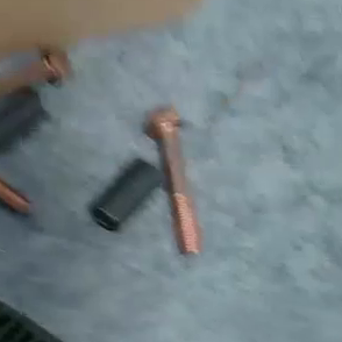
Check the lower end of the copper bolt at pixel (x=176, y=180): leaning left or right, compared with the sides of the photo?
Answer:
Right.
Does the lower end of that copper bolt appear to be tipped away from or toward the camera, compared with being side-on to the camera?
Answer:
Toward.
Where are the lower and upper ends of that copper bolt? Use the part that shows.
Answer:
(x=192, y=253) and (x=161, y=107)
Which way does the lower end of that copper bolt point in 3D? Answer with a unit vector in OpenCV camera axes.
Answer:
(0.20, 0.96, -0.17)
